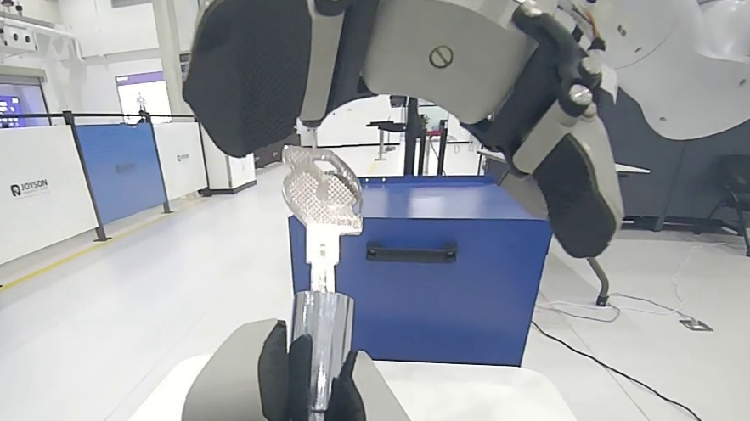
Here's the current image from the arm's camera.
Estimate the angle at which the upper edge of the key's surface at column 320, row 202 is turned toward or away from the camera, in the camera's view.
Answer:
25° away from the camera.
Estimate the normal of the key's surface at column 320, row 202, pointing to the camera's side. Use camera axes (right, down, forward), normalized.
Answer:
[0.20, -0.39, -0.90]
